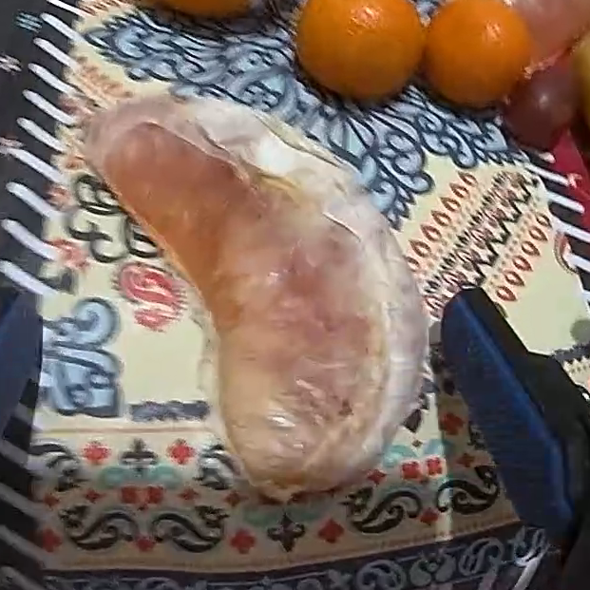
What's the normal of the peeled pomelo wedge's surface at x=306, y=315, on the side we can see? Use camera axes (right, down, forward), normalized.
[-0.16, -0.20, -0.97]
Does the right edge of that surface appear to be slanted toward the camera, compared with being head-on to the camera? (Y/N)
Y
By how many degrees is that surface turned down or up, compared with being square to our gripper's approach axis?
43 deg up
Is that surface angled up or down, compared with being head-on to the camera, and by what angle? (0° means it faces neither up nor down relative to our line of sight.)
10 deg up
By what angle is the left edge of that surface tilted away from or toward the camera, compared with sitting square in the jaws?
15 deg away
